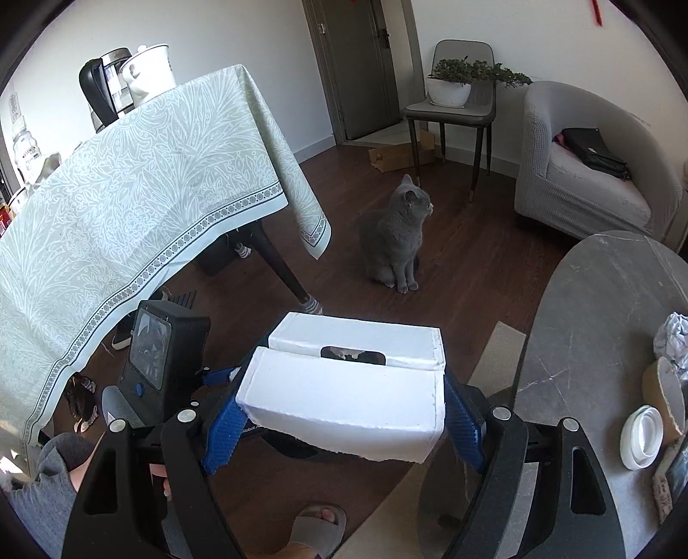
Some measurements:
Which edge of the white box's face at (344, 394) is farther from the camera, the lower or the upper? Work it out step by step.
Normal (right, down, forward): x=-0.05, y=-0.82, z=-0.57
Result: Upper
